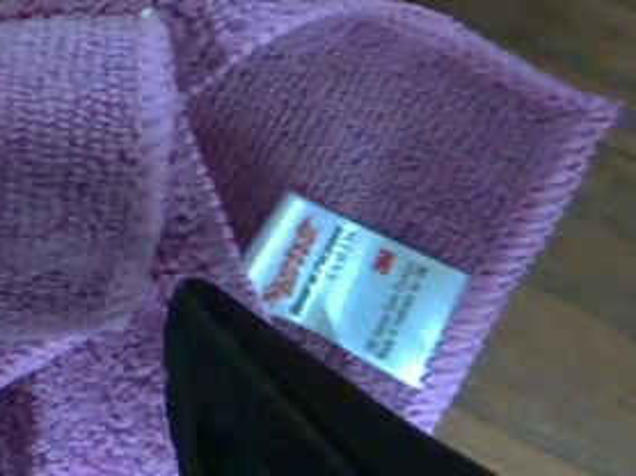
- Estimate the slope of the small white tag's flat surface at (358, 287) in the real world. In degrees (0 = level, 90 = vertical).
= 8 degrees
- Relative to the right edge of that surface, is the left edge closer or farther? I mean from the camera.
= closer
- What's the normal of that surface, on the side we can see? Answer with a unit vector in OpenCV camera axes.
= [0.30, 0.11, -0.95]
